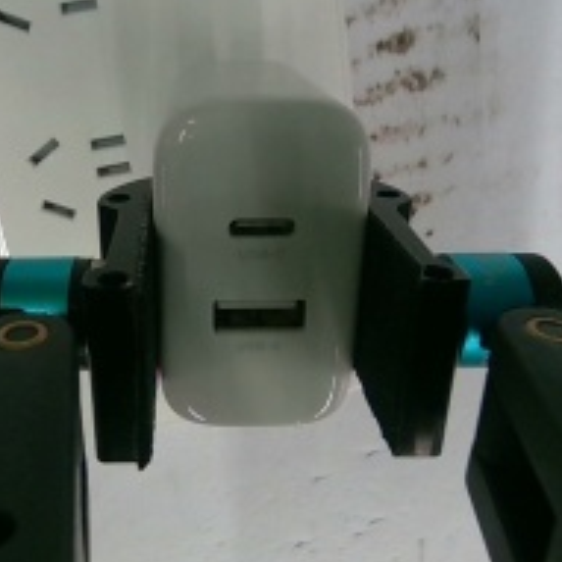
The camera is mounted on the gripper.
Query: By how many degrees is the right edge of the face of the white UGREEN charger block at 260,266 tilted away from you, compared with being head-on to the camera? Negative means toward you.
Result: 6
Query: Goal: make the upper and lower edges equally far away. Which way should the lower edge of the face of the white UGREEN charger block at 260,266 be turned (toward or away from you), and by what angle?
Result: turn it 19° toward me
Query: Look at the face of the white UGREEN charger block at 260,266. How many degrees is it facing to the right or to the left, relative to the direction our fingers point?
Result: 1° to the left
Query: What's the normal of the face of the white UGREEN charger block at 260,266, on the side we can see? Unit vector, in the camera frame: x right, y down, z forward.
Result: [0.13, 0.35, -0.93]
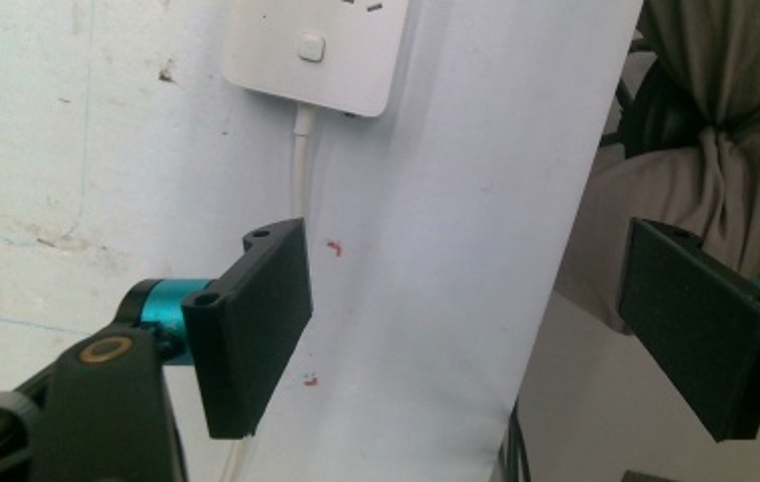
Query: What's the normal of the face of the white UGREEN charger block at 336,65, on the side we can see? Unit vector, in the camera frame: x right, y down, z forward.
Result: [-0.02, 0.22, -0.97]
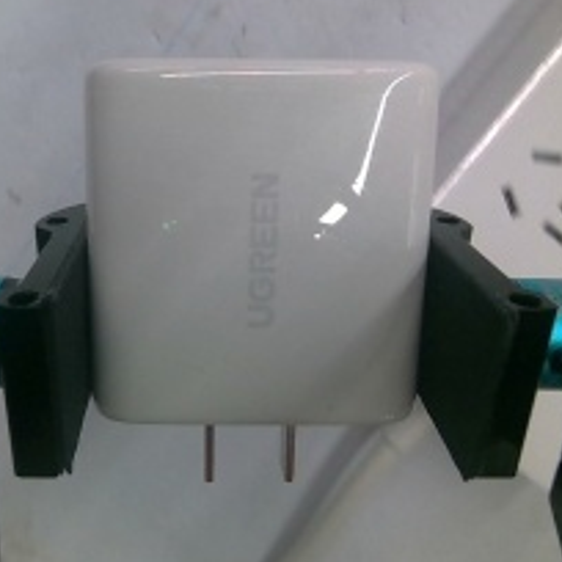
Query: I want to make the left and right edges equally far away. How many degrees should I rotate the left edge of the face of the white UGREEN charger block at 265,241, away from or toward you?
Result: turn it 6° away from me
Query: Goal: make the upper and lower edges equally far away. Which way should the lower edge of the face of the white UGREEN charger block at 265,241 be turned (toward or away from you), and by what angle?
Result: turn it 9° toward me
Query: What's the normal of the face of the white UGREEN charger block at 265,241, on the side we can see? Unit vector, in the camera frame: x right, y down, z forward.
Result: [0.13, 0.22, -0.97]
